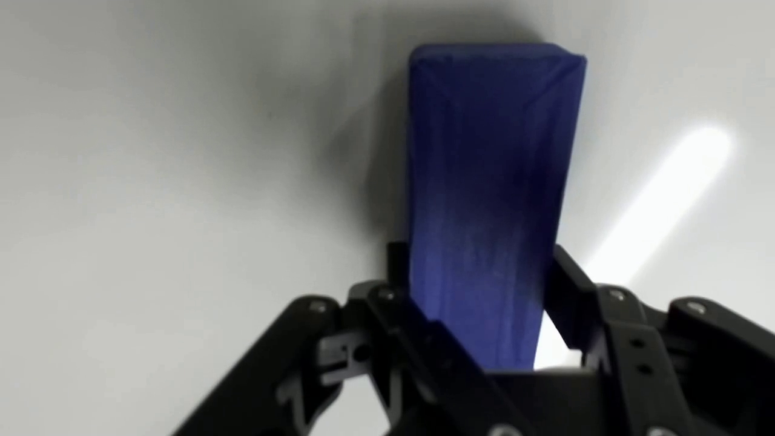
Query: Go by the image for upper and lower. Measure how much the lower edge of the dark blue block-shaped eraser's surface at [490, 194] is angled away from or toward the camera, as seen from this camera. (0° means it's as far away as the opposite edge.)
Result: away by 19 deg
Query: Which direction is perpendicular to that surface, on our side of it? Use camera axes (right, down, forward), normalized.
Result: [-0.02, 0.37, -0.93]
